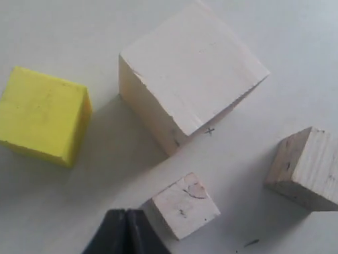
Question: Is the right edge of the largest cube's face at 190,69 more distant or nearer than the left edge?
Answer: More distant.

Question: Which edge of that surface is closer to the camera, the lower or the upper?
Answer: Lower.

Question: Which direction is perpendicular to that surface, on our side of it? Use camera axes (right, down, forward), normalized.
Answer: [0.14, -0.28, -0.95]

